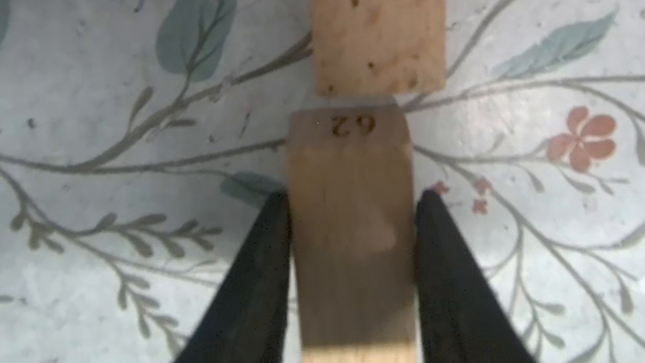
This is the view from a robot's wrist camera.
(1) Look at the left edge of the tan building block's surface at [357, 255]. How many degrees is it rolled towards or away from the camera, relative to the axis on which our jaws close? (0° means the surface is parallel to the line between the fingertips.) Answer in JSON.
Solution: {"direction": "towards", "degrees": 1}
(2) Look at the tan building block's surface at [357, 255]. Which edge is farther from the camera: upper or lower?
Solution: The lower edge
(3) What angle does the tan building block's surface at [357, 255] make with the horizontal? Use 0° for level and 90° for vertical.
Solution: 5 degrees
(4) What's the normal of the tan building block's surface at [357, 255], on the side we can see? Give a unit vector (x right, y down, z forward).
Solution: (-0.04, 0.51, -0.86)
